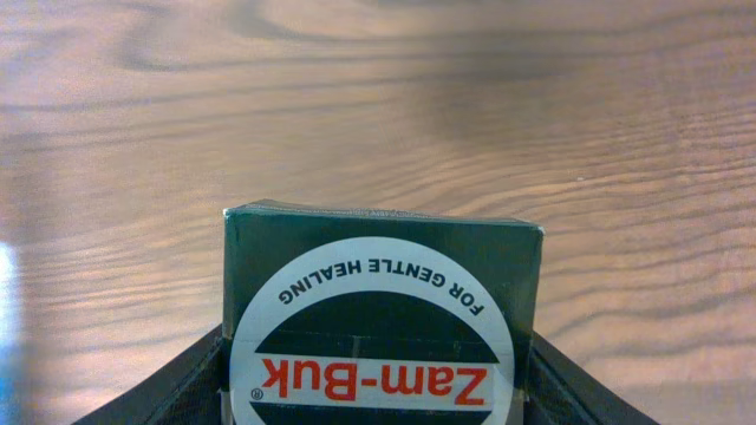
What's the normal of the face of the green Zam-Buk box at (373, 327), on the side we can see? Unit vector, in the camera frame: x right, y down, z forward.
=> (0.02, 0.02, -1.00)
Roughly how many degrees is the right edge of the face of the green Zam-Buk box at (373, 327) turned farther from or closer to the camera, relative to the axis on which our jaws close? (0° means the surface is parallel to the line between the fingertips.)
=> Farther by 1 deg
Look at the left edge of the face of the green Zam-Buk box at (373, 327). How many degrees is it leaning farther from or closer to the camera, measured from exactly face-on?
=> 0 deg
